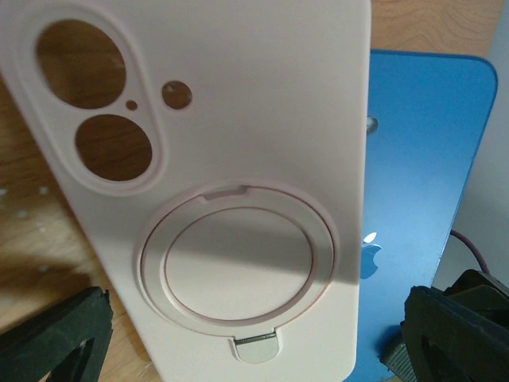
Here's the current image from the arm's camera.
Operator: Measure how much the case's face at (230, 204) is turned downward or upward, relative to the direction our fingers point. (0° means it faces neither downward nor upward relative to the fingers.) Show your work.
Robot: Normal (right, down, forward): [0.11, 0.43, -0.90]
Fingers: [0.00, -0.42, 0.91]
Result: 1° downward.
